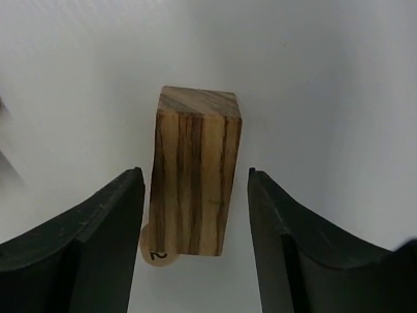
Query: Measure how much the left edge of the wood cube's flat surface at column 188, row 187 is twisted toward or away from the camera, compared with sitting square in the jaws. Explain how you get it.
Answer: Normal (right, down, forward): x=0.02, y=0.45, z=-0.89
Line between the fingertips: x=1.00, y=-0.01, z=-0.01
Result: 2 degrees toward
